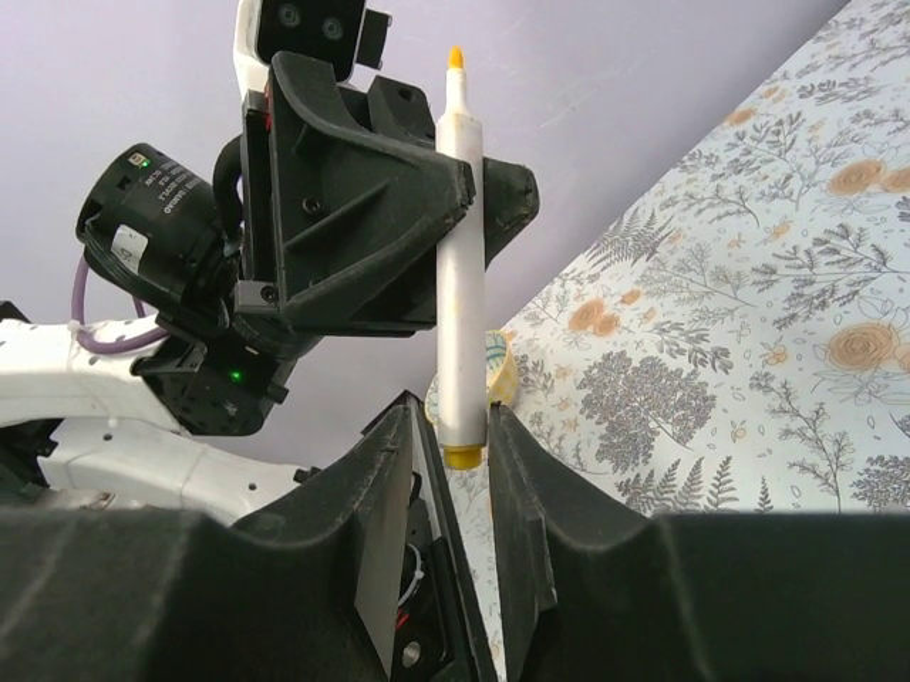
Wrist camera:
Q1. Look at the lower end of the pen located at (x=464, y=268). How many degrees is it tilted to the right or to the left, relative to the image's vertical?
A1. 0°.

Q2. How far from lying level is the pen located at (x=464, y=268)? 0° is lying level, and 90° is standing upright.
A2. 37°.

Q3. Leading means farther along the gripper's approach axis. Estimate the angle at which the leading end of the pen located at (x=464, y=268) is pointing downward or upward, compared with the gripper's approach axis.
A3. 39° up.

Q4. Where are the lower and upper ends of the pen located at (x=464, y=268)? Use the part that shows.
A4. (x=462, y=469) and (x=465, y=47)

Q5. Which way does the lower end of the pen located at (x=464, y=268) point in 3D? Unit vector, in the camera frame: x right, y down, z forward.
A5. [-0.01, 1.00, -0.03]

